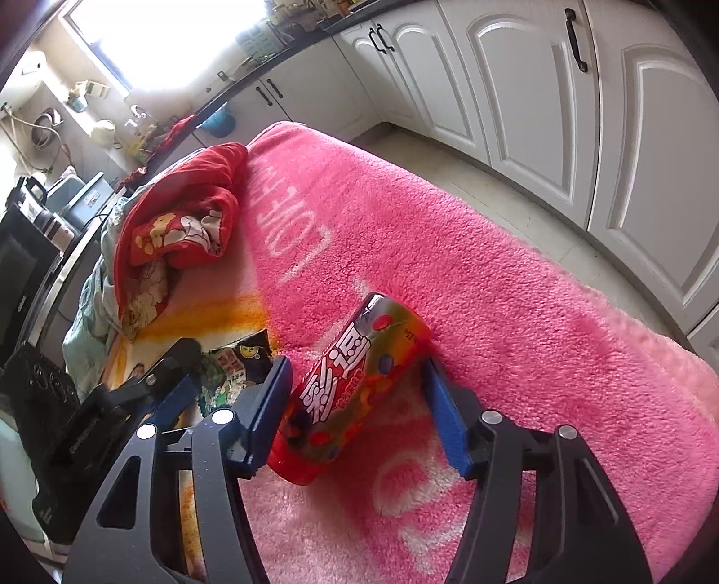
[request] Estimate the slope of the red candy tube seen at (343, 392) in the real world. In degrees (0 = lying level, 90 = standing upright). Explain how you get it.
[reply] Ends: upper (406, 306); lower (277, 474)
Axis, lower to upper (right, down, forward): [0.59, -0.78, 0.19]
Up: [-0.43, -0.50, -0.75]
Result: 1 degree
